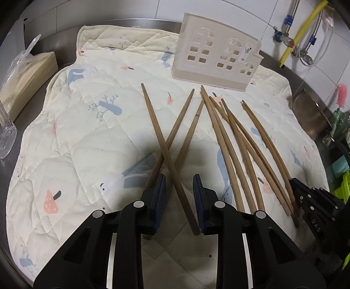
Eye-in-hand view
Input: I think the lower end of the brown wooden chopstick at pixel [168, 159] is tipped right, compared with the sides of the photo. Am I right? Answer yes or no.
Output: yes
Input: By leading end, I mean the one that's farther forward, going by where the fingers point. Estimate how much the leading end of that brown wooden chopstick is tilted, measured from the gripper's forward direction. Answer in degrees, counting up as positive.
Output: 43
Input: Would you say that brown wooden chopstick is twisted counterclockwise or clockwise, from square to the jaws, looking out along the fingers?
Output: counterclockwise
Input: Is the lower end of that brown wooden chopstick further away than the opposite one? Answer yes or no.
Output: no
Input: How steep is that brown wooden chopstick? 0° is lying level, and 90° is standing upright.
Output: 1°
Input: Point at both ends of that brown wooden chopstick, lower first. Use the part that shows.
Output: [198, 234] and [142, 83]
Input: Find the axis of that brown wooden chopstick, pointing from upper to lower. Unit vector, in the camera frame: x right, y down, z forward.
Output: x=0.33, y=0.80, z=-0.50
